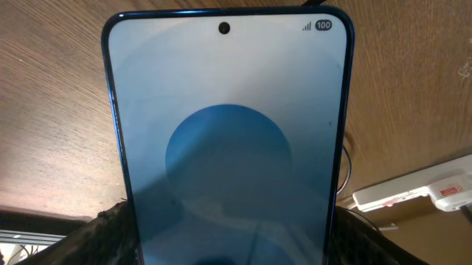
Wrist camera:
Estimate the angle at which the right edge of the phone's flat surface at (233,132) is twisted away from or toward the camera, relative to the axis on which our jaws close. 4 deg toward the camera
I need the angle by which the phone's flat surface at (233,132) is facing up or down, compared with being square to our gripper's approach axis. 7 deg up
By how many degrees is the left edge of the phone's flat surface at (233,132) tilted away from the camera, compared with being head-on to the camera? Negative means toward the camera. 5
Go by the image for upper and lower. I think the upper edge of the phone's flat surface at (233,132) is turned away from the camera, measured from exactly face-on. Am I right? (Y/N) N
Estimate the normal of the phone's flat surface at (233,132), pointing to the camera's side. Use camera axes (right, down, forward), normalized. (-0.07, 0.32, -0.94)
